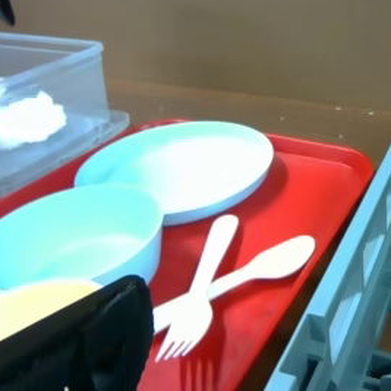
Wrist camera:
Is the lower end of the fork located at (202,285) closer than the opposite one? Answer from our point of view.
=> Yes
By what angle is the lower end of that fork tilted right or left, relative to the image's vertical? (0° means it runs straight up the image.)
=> Left by 19°
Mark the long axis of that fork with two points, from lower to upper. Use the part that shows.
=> (175,365) and (226,214)
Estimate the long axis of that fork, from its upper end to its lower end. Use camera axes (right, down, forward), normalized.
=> (-0.22, 0.51, -0.83)
